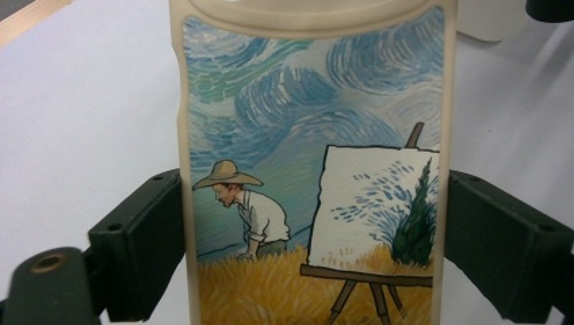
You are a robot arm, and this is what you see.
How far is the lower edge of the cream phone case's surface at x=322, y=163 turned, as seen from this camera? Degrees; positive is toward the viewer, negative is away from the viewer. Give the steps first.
Normal (right, down, forward): [-0.02, 0.13, -0.99]
Result: -7

